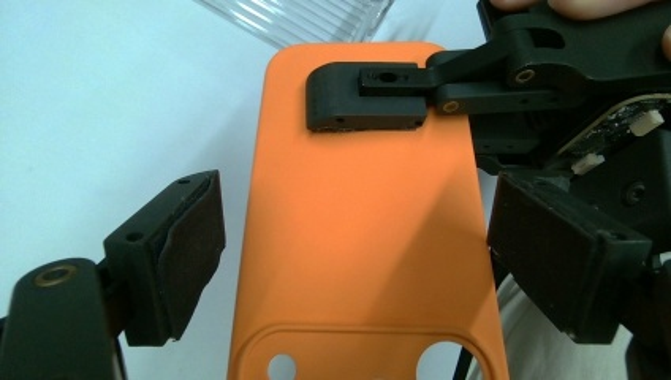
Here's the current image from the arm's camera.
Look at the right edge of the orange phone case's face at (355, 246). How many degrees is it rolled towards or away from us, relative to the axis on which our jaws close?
1° towards us
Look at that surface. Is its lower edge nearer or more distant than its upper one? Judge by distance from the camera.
nearer
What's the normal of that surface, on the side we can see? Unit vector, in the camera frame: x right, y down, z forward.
[-0.02, -0.40, -0.92]
